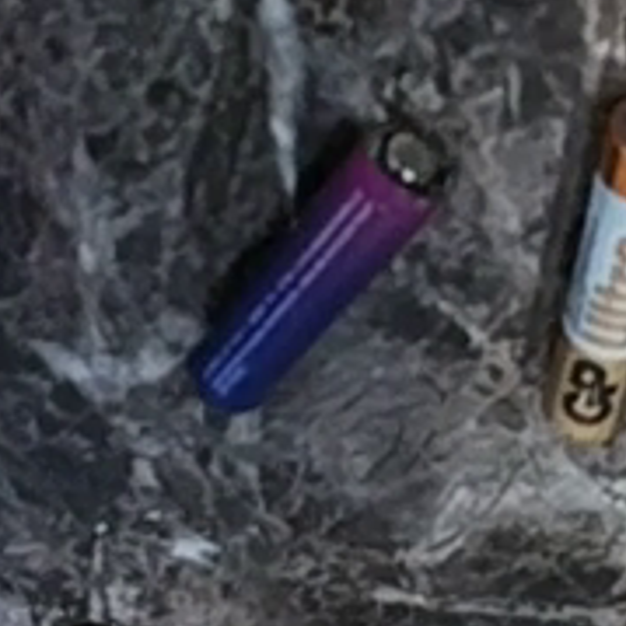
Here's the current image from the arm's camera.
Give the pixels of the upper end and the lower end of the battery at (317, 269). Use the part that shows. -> (428, 137) and (205, 399)
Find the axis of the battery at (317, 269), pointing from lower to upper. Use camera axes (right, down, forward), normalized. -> (0.52, -0.60, -0.60)
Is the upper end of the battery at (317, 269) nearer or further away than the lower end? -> nearer
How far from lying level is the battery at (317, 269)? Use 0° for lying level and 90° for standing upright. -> 7 deg
